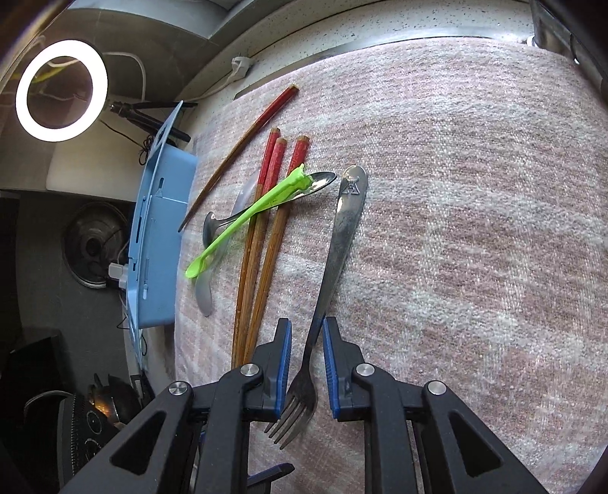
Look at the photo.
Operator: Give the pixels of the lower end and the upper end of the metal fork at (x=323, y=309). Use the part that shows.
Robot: (x=282, y=449) and (x=356, y=165)
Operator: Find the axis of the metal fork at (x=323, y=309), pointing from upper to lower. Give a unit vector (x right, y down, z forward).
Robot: (-0.22, 0.97, 0.05)
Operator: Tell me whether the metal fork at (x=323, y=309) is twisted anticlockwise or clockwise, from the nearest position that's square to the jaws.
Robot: clockwise
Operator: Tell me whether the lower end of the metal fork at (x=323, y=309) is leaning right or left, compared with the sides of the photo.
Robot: left
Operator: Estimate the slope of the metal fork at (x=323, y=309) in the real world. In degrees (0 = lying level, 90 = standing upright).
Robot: 0 deg
